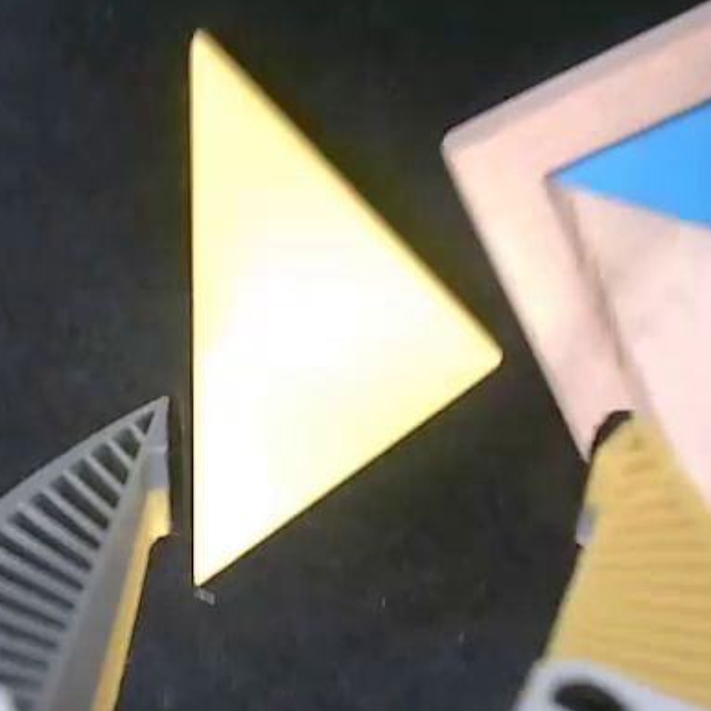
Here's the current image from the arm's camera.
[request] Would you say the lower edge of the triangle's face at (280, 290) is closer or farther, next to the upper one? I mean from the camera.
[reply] Farther.
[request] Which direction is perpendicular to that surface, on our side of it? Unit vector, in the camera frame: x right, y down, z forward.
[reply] [0.12, 0.44, -0.89]
